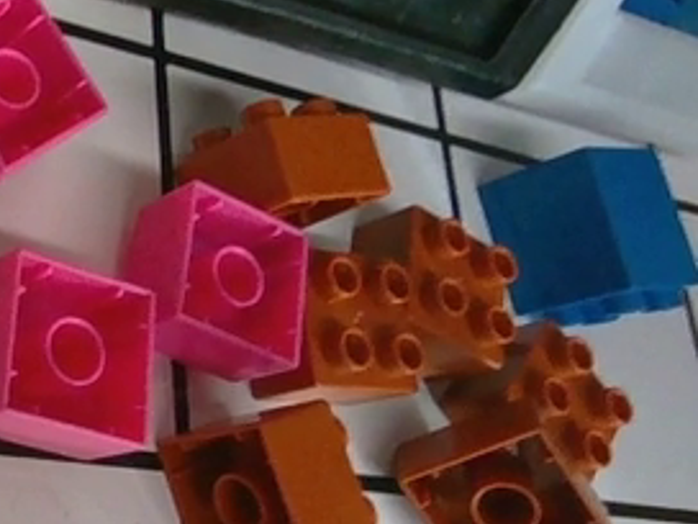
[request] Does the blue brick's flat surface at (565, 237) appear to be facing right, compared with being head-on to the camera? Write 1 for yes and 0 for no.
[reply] 0
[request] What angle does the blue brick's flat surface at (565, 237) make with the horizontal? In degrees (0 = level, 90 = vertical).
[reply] 88 degrees.
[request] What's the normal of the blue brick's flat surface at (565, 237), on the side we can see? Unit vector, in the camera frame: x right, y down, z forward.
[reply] (-0.63, 0.01, -0.78)
